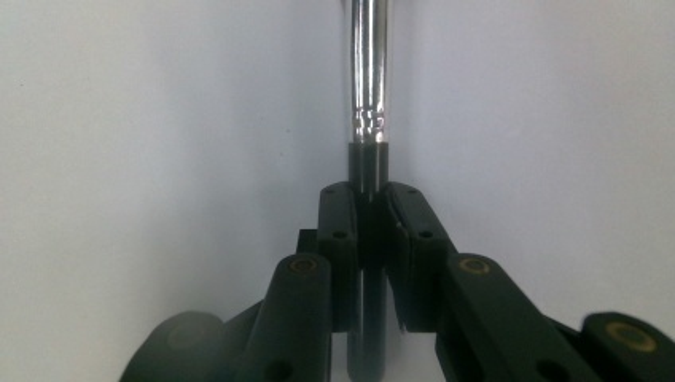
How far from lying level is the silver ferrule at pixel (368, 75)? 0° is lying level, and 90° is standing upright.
2°
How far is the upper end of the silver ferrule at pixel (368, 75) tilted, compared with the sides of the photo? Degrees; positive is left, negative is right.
0
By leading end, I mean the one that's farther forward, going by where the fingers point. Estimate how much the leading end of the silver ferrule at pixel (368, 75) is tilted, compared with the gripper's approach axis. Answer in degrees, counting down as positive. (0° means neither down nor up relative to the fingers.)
-74
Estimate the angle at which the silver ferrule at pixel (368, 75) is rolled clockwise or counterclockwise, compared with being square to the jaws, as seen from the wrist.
0°
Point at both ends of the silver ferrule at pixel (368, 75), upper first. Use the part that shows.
(368, 0) and (368, 142)
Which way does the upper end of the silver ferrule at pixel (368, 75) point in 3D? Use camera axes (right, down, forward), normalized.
(0.00, -1.00, -0.02)
